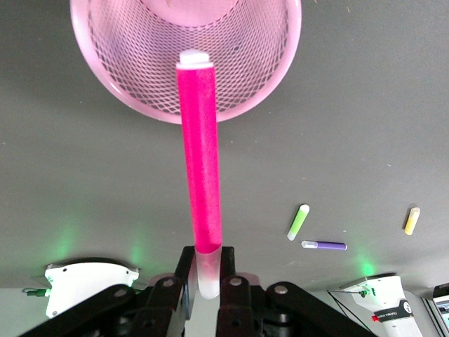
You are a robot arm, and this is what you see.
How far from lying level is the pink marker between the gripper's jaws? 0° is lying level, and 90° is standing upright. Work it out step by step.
Ends: upper (194, 50); lower (211, 298)
Axis, lower to upper (right, down, forward): (-0.02, -0.86, -0.51)
Up: (0.10, 0.80, -0.59)
Result: 23°.

